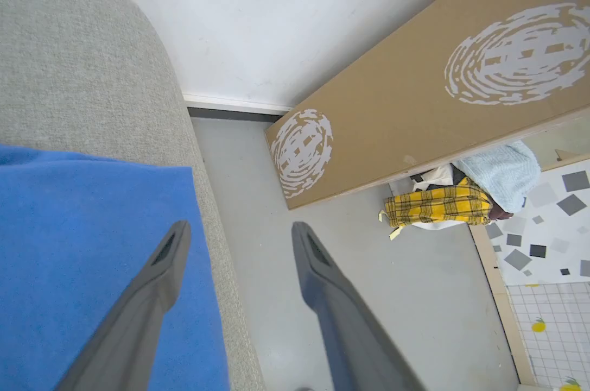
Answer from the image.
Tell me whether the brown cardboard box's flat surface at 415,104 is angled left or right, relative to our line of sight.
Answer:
left
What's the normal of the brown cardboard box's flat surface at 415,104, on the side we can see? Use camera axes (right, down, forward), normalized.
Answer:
(-0.70, 0.08, -0.71)
